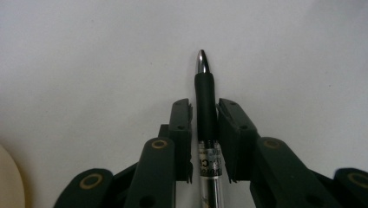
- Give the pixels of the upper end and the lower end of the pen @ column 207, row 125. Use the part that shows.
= column 202, row 50 and column 212, row 207
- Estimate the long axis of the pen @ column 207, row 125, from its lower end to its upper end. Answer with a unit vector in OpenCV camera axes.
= x=-0.04, y=-0.97, z=0.23
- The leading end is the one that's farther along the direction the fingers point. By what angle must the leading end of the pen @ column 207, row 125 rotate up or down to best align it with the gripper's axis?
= turn it down by 59 deg
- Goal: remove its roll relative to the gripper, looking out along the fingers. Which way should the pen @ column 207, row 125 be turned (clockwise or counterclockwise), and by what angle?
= turn it clockwise by 3 deg
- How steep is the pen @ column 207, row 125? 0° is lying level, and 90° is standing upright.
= 1 deg
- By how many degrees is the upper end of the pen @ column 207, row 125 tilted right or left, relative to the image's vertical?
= left by 4 deg
